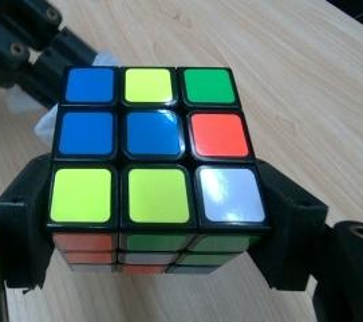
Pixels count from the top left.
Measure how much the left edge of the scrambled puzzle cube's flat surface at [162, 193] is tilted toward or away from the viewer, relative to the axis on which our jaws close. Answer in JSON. {"direction": "away", "degrees": 1}
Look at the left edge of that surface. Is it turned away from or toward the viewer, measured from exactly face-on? Toward.
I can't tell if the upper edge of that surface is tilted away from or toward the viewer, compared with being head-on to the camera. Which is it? Away.
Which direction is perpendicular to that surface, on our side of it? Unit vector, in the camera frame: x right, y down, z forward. (0.18, -0.52, -0.84)
